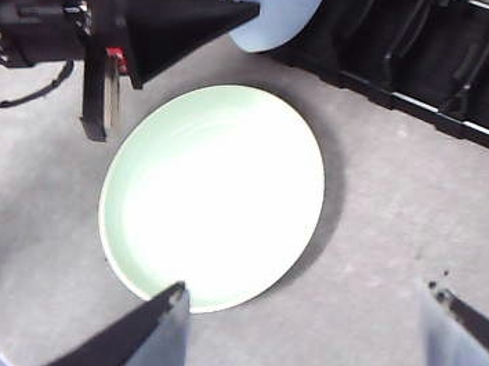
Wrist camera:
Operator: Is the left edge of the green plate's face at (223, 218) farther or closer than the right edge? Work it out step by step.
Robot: Normal (right, down, forward): [-0.35, -0.32, -0.88]
Result: farther
